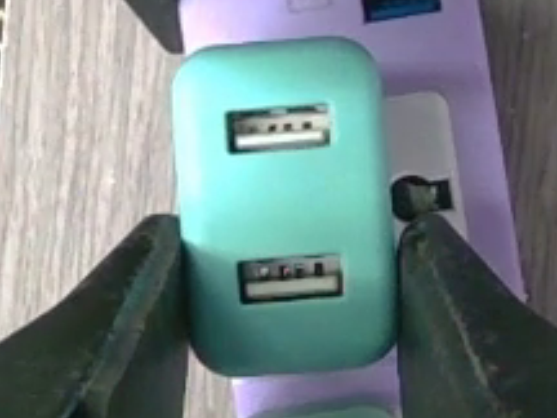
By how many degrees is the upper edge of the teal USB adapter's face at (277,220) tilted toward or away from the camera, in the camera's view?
away by 1°
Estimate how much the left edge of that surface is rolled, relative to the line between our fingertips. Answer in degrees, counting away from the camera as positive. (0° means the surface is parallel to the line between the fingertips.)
1
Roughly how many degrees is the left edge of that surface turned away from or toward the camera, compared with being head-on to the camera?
away by 3°
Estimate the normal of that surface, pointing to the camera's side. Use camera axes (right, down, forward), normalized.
(-0.05, -0.02, -1.00)
